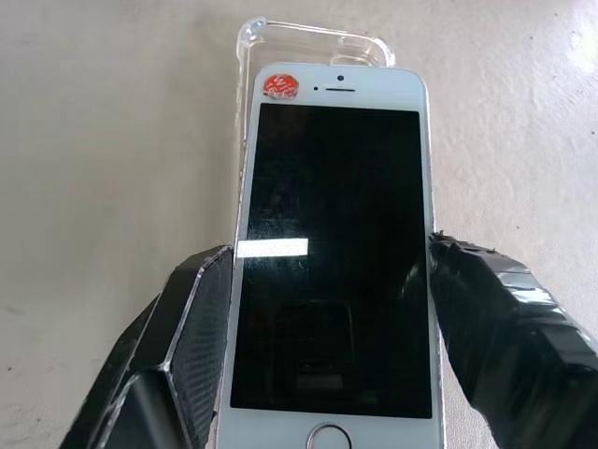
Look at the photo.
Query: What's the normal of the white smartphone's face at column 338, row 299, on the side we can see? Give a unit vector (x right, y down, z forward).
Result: x=0.01, y=-0.32, z=-0.95
